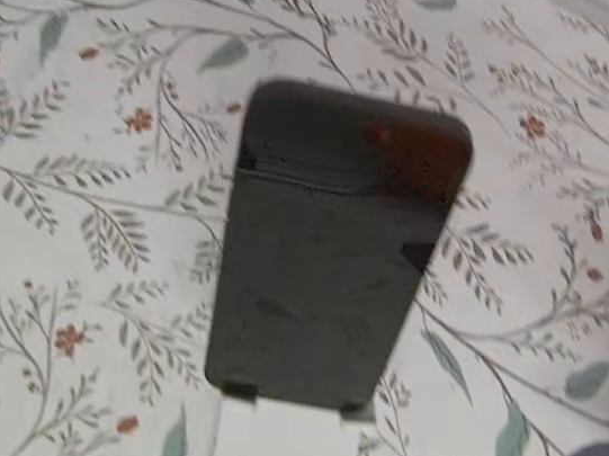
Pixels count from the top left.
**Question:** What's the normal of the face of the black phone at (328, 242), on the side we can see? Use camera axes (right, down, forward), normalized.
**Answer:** x=-0.10, y=0.68, z=-0.73

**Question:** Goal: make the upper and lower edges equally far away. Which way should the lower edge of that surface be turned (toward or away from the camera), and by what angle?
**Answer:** turn it toward the camera by 44 degrees

